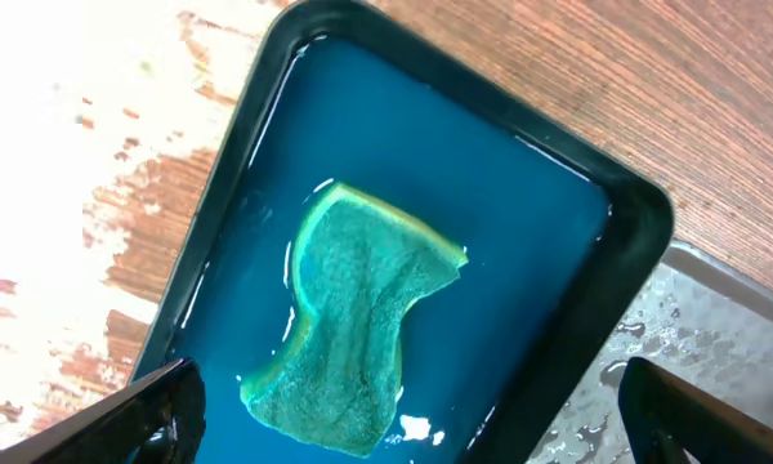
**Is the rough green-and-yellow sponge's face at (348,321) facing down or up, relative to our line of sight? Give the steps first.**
Normal (right, down, forward): [0.08, 0.29, -0.95]
Result: Down

